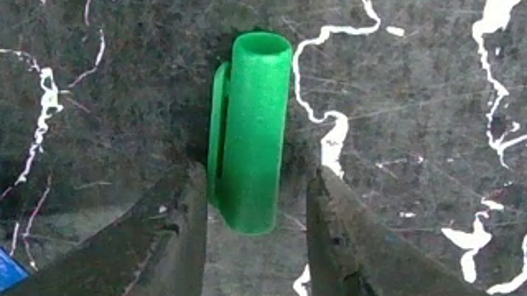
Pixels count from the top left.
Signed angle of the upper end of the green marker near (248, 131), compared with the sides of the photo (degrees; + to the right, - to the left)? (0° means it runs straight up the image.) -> 6
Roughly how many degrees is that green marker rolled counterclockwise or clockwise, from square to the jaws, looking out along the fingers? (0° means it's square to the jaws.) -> 6 deg clockwise
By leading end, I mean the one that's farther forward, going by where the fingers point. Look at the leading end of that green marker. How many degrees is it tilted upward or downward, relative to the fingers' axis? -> 66 deg upward
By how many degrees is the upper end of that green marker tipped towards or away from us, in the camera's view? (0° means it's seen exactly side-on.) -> 30 deg towards us
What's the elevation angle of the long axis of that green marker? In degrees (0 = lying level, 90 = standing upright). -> 4 deg
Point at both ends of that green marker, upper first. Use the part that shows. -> (258, 31) and (238, 233)
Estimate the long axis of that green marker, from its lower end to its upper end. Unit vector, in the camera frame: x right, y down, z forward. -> (0.10, -0.86, -0.51)
